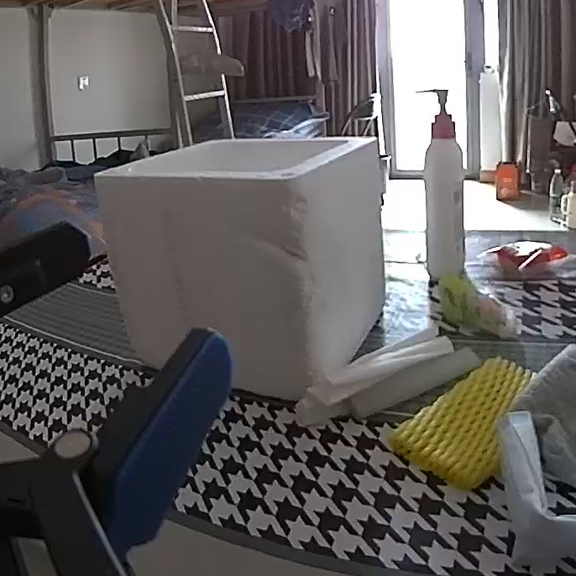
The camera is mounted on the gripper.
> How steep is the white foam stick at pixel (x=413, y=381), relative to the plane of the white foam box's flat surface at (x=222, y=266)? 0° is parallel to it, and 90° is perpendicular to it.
52°
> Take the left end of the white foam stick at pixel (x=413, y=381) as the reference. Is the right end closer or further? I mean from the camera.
Further
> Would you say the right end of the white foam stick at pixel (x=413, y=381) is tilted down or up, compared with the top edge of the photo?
Up
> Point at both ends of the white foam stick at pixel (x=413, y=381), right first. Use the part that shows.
(x=476, y=353) and (x=350, y=407)
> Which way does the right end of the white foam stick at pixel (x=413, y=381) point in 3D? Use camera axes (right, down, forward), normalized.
(0.91, -0.23, 0.34)
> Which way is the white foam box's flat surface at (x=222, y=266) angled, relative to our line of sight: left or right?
Left
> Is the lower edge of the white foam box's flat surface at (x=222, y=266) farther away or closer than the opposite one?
Farther away
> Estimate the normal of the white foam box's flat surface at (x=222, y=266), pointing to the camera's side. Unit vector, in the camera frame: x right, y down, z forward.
(-0.47, 0.38, -0.80)
